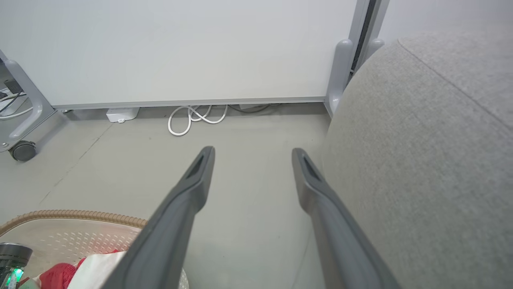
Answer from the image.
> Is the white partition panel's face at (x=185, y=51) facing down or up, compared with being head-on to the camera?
Down
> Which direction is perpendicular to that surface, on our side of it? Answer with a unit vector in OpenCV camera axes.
x=-0.02, y=0.71, z=-0.71
